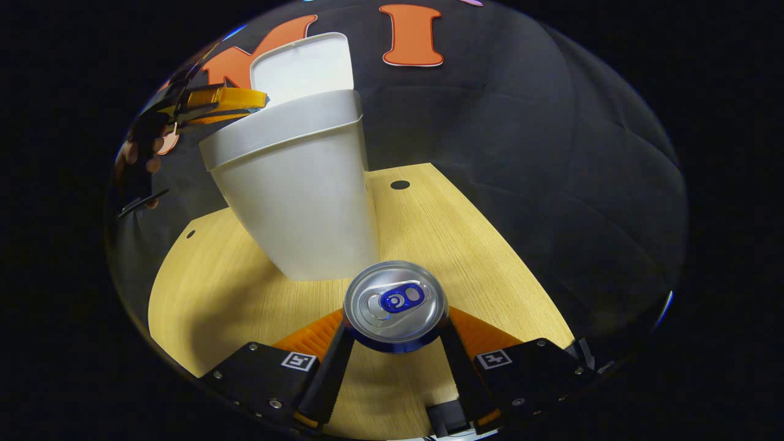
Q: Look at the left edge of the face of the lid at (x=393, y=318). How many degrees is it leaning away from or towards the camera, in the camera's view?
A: Away from the camera by 2 deg
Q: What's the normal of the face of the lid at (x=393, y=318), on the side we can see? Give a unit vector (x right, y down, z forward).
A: x=-0.05, y=-0.55, z=-0.83
